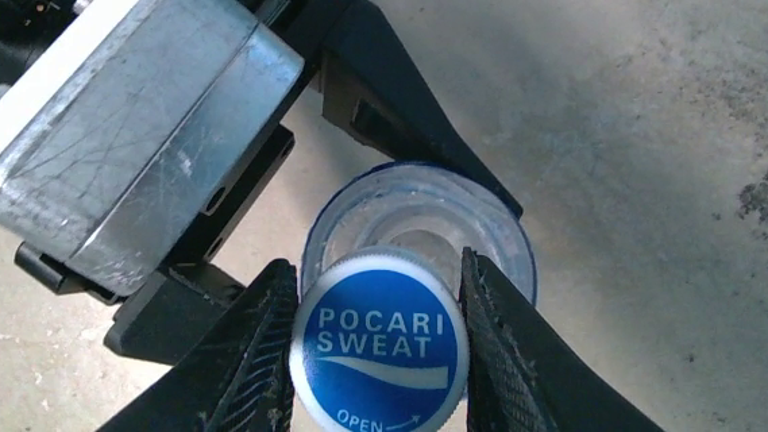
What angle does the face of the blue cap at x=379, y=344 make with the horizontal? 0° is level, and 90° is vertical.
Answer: 5°
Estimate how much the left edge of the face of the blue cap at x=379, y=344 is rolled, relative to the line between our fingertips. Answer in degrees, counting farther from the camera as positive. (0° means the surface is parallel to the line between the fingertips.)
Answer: 3
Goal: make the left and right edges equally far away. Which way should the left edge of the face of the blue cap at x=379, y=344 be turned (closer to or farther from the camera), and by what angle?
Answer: turn it 3° closer to the camera
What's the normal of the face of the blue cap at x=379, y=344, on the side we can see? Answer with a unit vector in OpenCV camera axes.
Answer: (-0.05, -0.08, -1.00)
